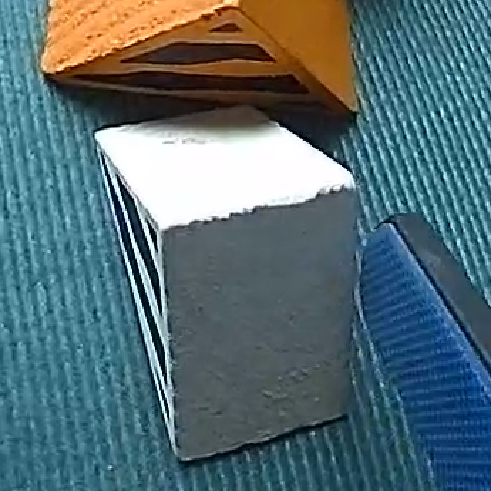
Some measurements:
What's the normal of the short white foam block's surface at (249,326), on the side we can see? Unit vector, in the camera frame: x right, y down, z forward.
(0.37, 0.37, -0.85)
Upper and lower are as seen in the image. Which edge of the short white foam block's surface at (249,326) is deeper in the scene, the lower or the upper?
lower
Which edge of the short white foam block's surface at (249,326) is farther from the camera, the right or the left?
right
